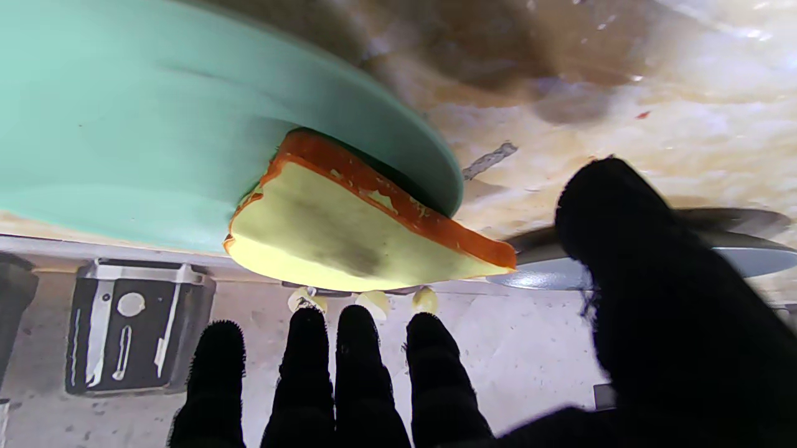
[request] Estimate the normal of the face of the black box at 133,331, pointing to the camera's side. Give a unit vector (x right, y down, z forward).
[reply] [0.54, -0.24, -0.81]
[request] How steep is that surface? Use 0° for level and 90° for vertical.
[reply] 90°
